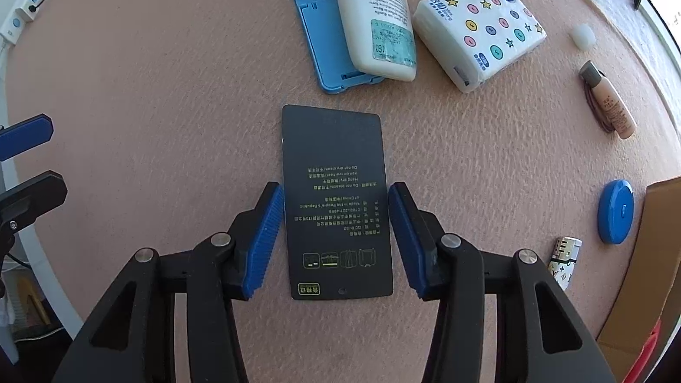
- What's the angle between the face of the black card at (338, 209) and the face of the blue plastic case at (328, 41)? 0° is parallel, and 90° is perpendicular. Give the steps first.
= Normal (right, down, forward): x=0.02, y=-0.02, z=-1.00
Other normal: x=0.01, y=-0.05, z=-1.00
Result: 1 deg
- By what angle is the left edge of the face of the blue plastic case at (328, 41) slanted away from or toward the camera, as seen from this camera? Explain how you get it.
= Normal (right, down, forward): x=0.01, y=-0.05, z=-1.00
Result: 3 deg away from the camera
